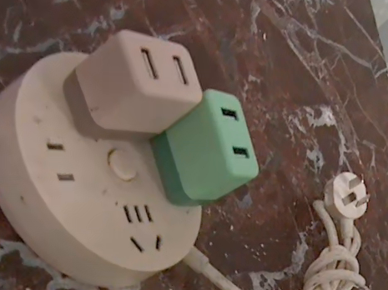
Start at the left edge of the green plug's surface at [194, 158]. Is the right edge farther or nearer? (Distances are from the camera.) Nearer
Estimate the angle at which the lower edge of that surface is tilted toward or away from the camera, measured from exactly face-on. Away by 2 degrees
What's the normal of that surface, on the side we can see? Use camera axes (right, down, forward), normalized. [-0.64, 0.02, -0.77]
